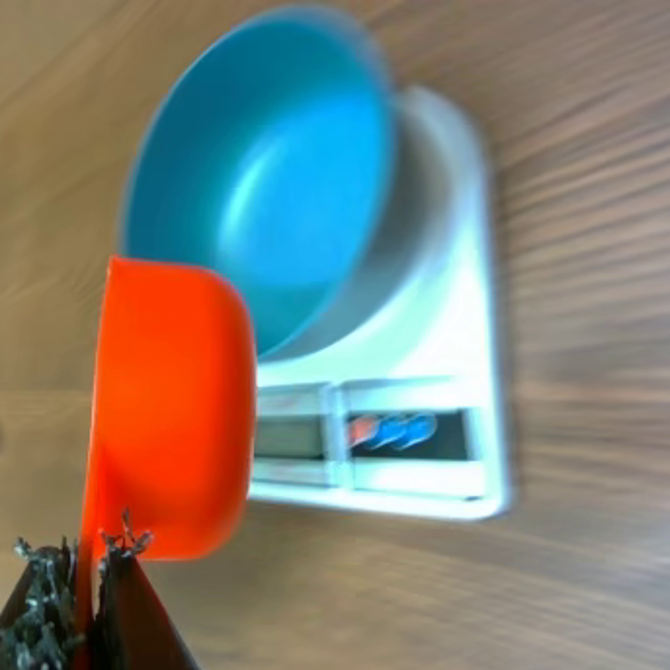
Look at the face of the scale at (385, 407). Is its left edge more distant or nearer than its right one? more distant
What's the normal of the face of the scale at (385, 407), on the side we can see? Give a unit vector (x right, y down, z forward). x=-0.56, y=-0.03, z=-0.83
